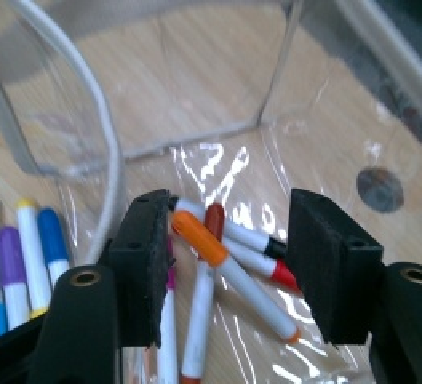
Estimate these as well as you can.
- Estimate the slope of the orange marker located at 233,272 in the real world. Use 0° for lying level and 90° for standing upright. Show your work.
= Ends: upper 175,213; lower 297,338
Axis, lower to upper (right, down, forward): (-0.69, -0.72, -0.12)
Up: (0.15, -0.39, -0.91)
Result: 17 degrees
